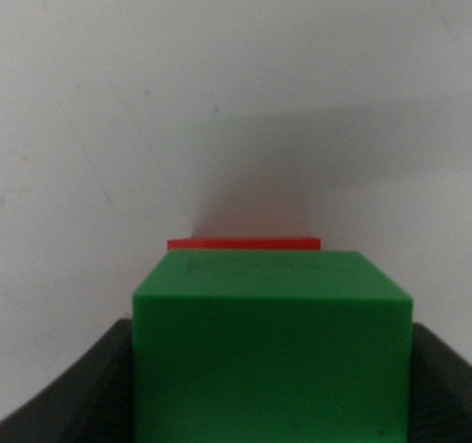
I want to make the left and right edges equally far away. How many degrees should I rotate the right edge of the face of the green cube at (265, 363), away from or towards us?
turn it towards us by 3 degrees

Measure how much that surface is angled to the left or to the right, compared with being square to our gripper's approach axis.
0 degrees

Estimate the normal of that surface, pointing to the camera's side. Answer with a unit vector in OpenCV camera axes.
[0.00, 0.04, -1.00]

